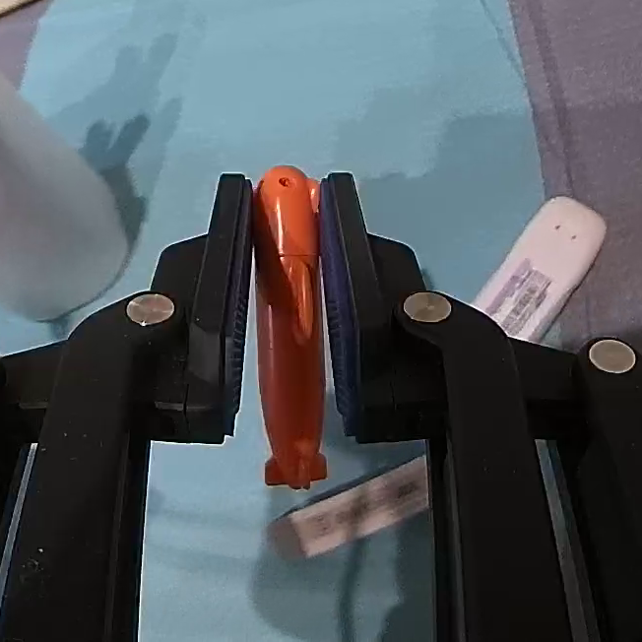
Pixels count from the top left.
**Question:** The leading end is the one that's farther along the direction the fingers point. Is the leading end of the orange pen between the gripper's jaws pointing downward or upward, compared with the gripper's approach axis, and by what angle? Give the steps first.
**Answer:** Ends: upper <282, 166>; lower <296, 489>
Axis, lower to upper (right, down, forward): (-0.04, -0.97, -0.22)
Fingers: (-0.06, -0.67, 0.74)
Result: 61 degrees up

